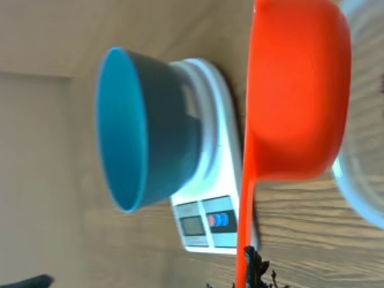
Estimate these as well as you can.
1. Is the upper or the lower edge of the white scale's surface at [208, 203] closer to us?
The upper edge.
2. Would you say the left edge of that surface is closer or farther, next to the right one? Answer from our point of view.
Farther.
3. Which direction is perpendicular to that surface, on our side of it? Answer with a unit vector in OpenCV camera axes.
x=-0.86, y=0.16, z=-0.48
